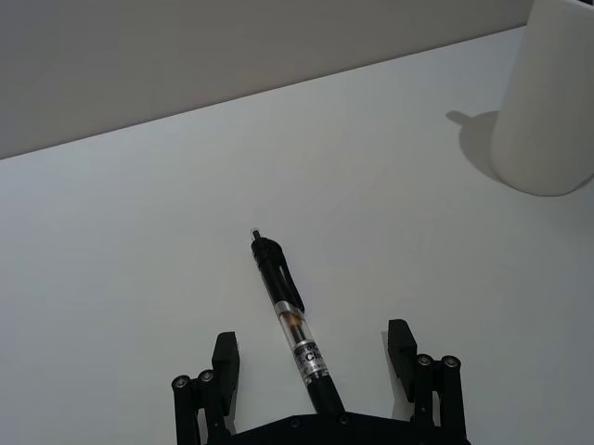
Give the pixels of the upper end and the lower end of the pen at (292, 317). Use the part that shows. (257, 228) and (331, 417)
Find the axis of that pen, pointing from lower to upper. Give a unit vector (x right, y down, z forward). x=-0.36, y=-0.76, z=0.55
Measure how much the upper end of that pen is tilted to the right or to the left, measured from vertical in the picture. Left by 22 degrees
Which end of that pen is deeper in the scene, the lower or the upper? Upper
